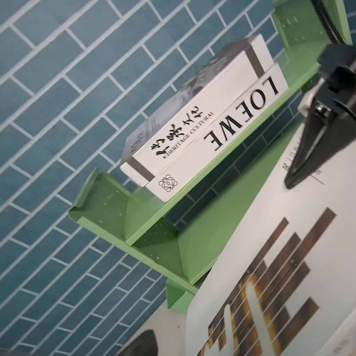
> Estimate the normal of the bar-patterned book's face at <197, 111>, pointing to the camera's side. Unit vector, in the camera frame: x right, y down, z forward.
(0.09, 0.36, -0.93)
